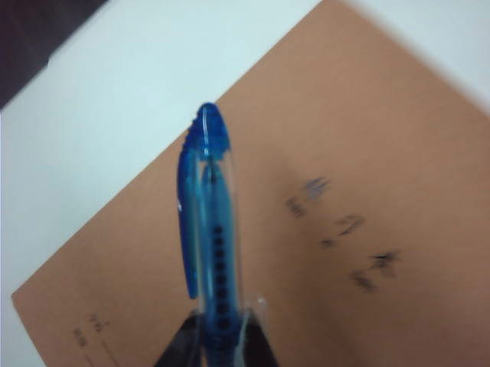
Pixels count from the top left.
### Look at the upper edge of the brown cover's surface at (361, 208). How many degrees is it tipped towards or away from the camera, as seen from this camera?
away from the camera by 6 degrees

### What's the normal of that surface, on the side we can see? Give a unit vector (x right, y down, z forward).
(-0.26, -0.16, -0.95)

